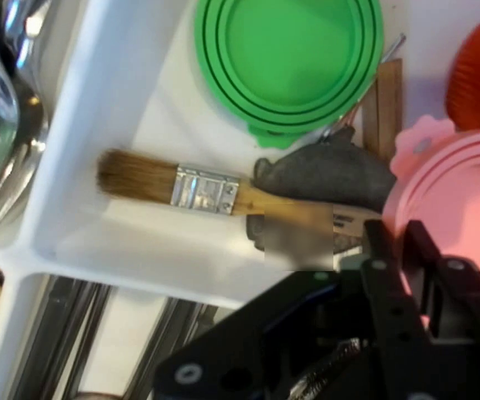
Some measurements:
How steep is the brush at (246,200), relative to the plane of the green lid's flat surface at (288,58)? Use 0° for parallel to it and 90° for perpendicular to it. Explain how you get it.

Ends: left (97,169); right (377,228)
Axis, right to left (right, down, forward): [-0.97, -0.21, -0.15]
Other normal: [0.08, 0.43, -0.90]
Result: 2°

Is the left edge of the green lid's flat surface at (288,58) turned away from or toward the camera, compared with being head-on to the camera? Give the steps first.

Normal (right, down, forward): [0.08, 0.43, -0.90]
Result: toward

